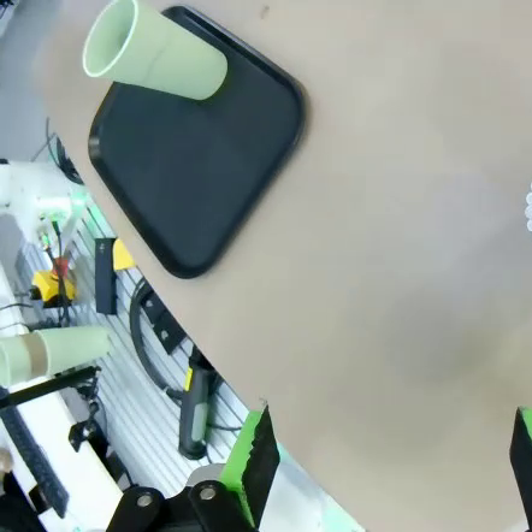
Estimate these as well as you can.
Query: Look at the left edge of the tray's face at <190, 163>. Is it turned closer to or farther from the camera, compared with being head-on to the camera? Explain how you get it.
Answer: Normal (right, down, forward): x=-0.56, y=0.05, z=-0.83
Result: Farther
